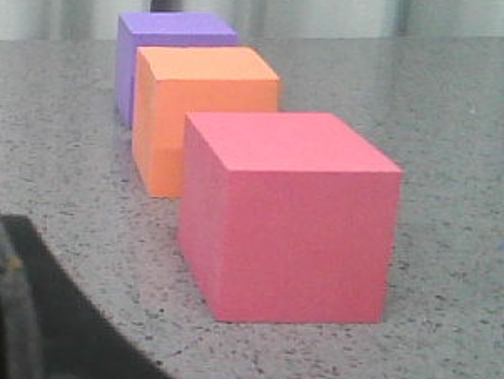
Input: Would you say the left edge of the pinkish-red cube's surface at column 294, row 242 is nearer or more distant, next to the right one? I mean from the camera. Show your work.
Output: Normal (right, down, forward): [0.26, 0.42, -0.87]
Result: Nearer.
